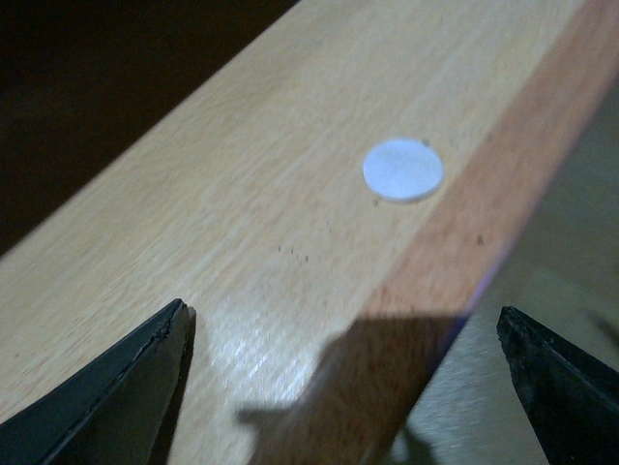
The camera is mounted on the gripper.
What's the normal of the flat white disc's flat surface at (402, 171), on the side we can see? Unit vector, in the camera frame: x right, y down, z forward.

(-0.12, -0.50, -0.86)

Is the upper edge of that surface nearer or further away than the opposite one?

further away

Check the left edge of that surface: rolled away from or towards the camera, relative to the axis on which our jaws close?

away

